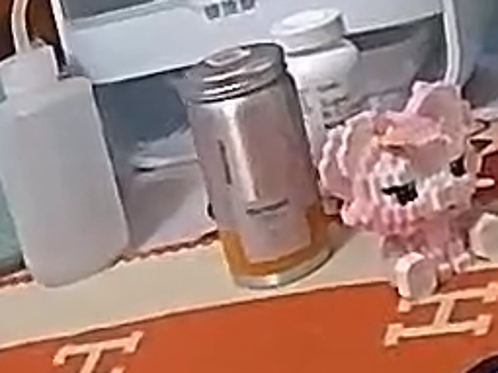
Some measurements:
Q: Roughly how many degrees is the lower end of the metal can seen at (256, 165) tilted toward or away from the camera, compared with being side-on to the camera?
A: away by 16°
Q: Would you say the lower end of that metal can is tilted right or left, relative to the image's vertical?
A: right
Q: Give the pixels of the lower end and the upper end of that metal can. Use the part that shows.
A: (289, 282) and (226, 49)
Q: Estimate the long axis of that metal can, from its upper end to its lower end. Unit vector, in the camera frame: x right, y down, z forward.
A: x=0.28, y=0.92, z=0.28
